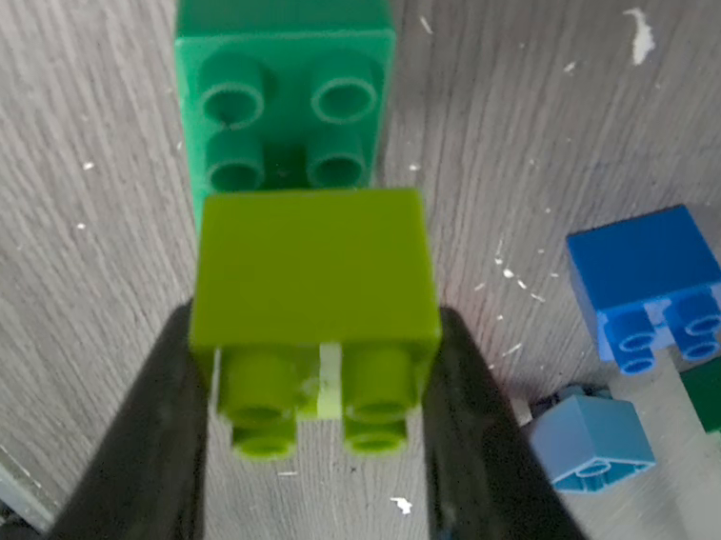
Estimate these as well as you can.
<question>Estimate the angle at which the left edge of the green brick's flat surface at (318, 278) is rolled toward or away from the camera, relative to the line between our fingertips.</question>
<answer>toward by 2 degrees</answer>
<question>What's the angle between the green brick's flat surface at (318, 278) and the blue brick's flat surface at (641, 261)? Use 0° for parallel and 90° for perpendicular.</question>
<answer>21 degrees</answer>
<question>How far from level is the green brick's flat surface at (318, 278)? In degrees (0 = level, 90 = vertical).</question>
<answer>84 degrees</answer>
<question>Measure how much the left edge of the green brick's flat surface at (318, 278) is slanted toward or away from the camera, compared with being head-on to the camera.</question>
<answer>toward by 2 degrees</answer>
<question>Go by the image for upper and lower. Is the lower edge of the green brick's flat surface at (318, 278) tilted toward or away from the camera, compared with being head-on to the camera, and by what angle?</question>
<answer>toward by 20 degrees</answer>
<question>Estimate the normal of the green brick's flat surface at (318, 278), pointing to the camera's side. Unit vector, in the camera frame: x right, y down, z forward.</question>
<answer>[0.08, -0.35, -0.93]</answer>
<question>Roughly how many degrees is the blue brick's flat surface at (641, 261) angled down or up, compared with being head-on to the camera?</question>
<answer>up by 23 degrees</answer>
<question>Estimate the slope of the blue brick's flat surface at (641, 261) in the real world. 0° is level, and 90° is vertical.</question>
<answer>88 degrees</answer>
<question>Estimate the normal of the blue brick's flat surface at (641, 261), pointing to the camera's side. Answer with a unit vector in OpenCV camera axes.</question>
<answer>[-0.28, -0.37, -0.89]</answer>
